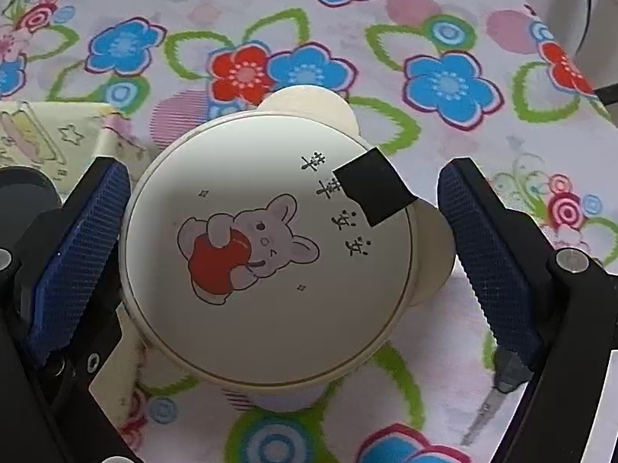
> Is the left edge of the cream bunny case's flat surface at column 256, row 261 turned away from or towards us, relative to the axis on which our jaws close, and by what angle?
5° away from us
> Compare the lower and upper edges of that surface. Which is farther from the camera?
the upper edge
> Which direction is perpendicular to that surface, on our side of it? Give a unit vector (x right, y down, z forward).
[-0.03, -0.22, -0.98]
